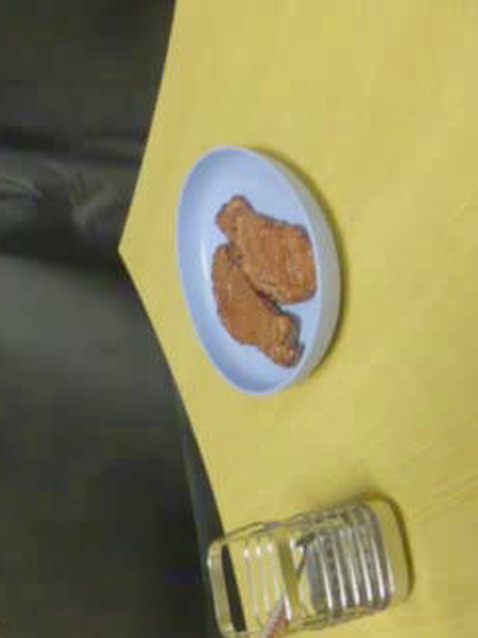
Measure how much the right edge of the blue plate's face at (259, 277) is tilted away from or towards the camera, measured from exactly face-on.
towards by 58°
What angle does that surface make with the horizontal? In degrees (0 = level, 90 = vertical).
2°
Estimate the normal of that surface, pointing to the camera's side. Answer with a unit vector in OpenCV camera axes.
(-0.87, -0.03, -0.50)
